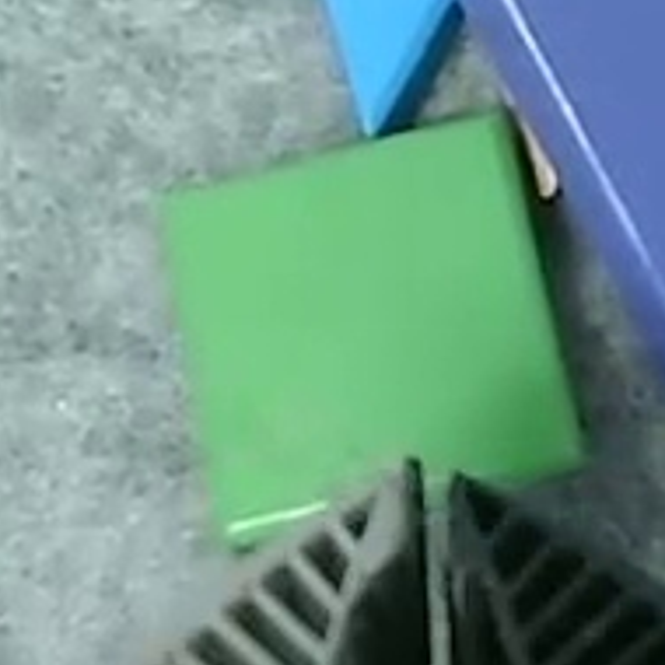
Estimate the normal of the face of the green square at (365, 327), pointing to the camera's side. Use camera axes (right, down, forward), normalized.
[-0.29, -0.18, -0.94]
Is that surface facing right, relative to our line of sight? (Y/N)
N
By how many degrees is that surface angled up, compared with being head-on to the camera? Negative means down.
11
